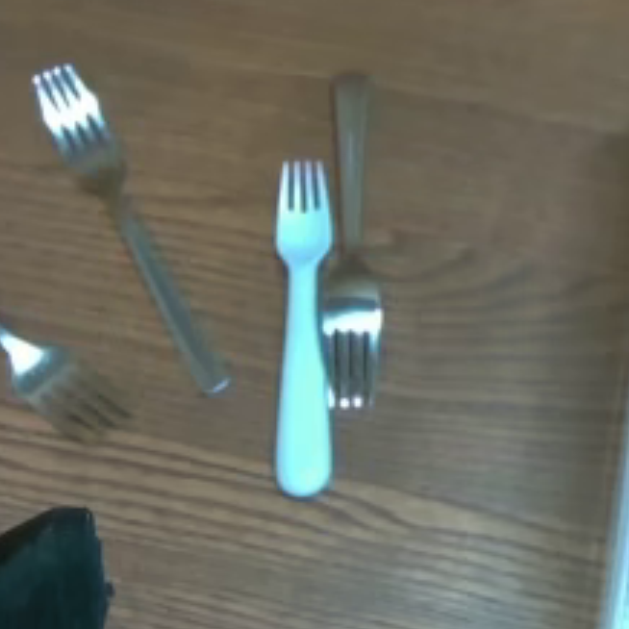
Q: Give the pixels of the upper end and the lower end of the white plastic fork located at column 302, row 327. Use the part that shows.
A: column 303, row 162 and column 302, row 498
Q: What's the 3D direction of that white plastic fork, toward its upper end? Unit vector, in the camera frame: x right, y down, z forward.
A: (-0.01, -0.88, 0.47)
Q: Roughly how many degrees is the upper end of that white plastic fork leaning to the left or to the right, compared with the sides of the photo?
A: 0 deg
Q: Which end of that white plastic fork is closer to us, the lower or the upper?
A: the lower end
